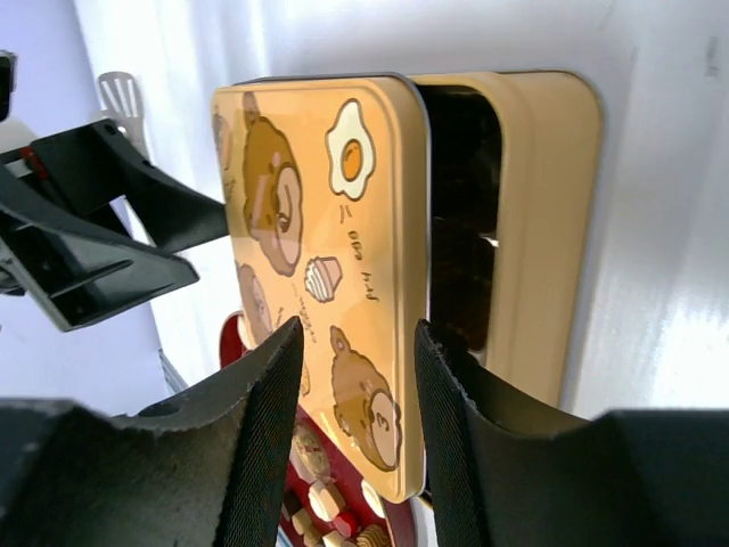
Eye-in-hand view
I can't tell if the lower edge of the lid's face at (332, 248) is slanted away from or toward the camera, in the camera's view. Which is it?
Away

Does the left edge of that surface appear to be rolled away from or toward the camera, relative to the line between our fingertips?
Away

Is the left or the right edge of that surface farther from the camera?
Left

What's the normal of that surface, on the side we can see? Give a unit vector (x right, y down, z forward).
x=-0.81, y=0.27, z=-0.53

